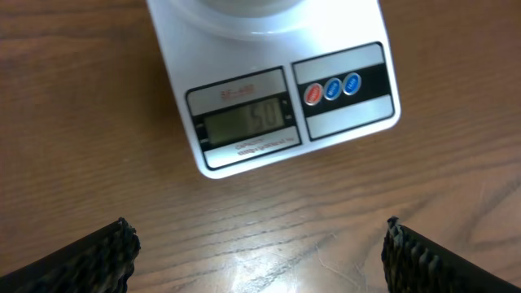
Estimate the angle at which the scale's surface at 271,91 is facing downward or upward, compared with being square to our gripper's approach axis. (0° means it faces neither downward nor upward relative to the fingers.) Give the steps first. Normal (right, down, forward): (0.14, 0.09, -0.99)
Fingers: (0.01, -0.44, 0.90)
Result: 21 deg up
